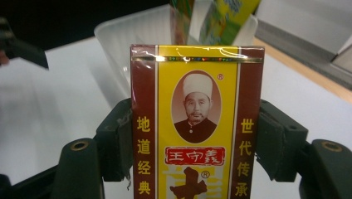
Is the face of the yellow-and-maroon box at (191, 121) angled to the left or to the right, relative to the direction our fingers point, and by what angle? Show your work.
Normal (right, down, forward): x=-0.01, y=0.14, z=-0.99
Fingers: x=-0.01, y=-0.30, z=0.96
Result: 1° to the left

